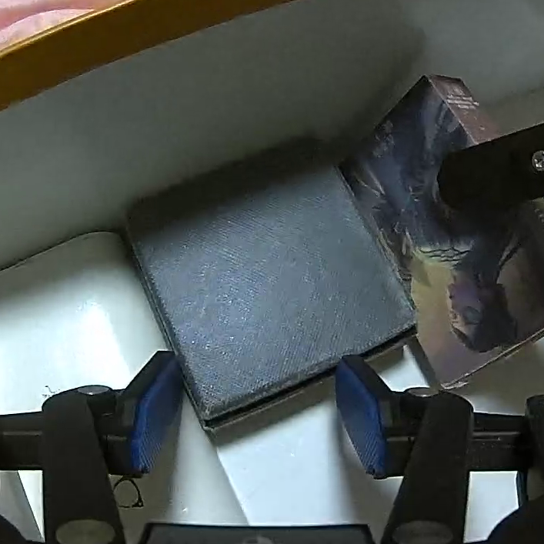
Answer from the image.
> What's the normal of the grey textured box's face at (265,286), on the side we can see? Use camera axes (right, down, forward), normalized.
x=0.04, y=-0.33, z=-0.94
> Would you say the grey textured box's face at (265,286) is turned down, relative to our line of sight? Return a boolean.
False
